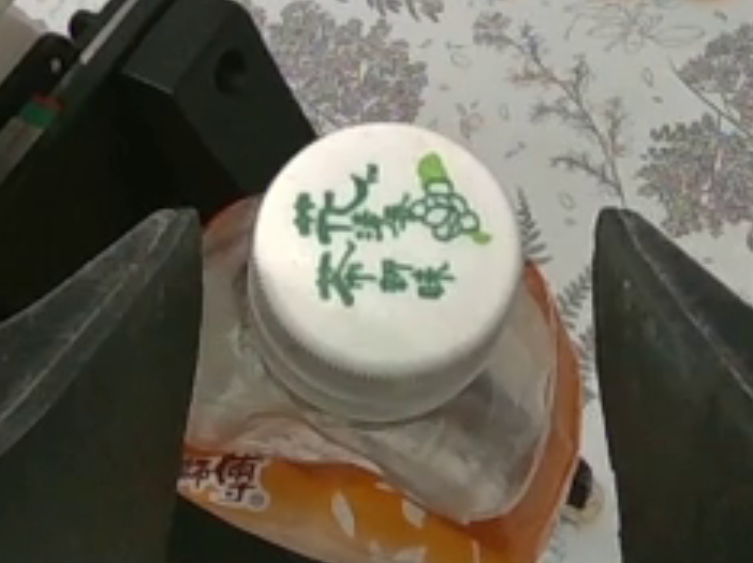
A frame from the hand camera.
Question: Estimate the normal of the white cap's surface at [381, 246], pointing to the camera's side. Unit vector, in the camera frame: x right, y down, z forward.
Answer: (-0.01, -0.29, -0.96)

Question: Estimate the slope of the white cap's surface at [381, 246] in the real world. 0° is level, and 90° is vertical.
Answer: 29°.

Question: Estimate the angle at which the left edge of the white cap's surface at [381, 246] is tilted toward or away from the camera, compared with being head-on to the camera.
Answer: 0°.

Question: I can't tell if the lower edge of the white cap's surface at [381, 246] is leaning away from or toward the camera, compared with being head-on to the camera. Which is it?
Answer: Toward.

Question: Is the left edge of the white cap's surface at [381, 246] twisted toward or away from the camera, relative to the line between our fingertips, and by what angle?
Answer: Toward by 1°.

